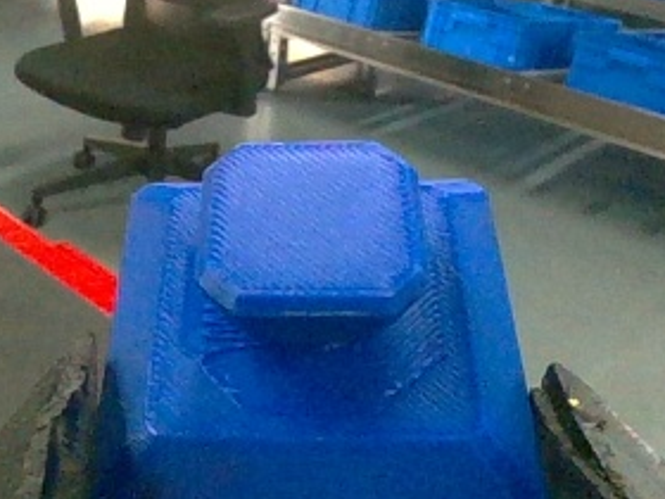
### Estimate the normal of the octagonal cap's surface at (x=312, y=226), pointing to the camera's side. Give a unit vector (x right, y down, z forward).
[0.00, -0.61, -0.79]

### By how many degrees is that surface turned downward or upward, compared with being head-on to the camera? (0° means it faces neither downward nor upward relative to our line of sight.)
Up by 39°

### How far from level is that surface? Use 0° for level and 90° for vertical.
26°

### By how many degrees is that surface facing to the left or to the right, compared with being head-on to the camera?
Left by 1°

